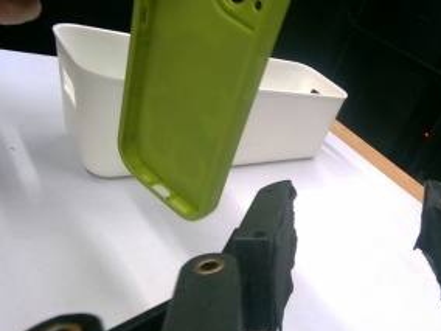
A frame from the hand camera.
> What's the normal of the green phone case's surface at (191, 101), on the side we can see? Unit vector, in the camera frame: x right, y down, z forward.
[-0.72, 0.28, -0.64]
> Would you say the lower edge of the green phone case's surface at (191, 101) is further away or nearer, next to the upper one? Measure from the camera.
further away
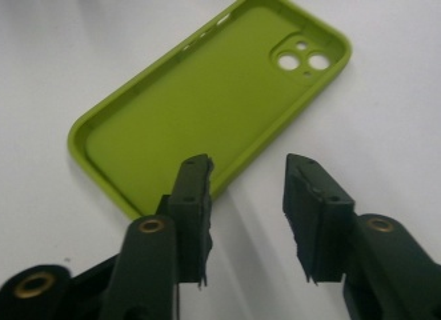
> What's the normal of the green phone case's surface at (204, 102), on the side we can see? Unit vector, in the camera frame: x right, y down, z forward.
[0.00, -0.38, -0.92]
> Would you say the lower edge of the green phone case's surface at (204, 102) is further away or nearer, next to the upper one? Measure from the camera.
nearer
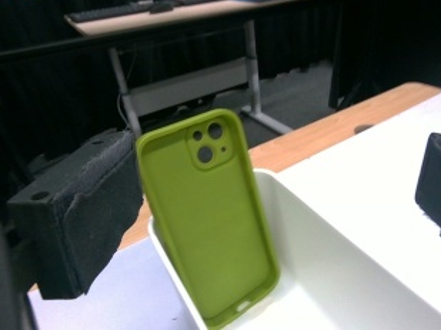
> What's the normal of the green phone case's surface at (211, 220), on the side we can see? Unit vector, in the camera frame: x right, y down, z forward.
[0.44, 0.14, -0.89]
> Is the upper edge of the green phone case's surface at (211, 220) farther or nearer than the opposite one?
nearer
